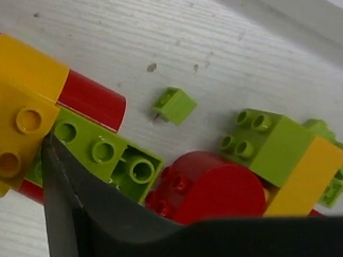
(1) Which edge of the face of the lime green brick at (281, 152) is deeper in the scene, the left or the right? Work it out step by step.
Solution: Normal (right, down, forward): (0.33, 0.14, -0.93)
Result: Right.
